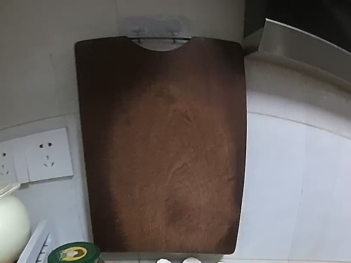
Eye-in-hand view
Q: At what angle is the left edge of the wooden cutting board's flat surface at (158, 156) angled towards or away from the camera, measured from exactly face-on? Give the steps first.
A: Normal (right, down, forward): x=0.10, y=0.02, z=-0.99
Result: towards by 2 deg
